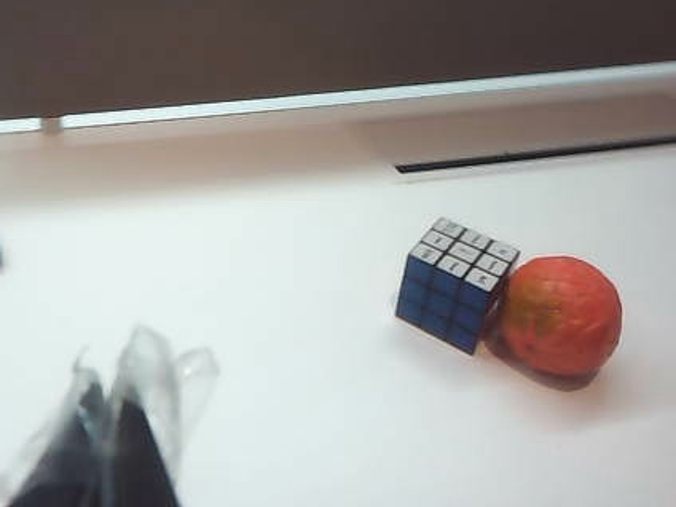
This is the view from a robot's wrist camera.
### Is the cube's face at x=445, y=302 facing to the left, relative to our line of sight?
Yes

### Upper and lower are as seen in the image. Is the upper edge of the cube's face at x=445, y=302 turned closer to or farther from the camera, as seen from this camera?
Closer

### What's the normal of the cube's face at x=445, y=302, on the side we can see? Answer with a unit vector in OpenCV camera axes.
x=-0.50, y=0.50, z=-0.71

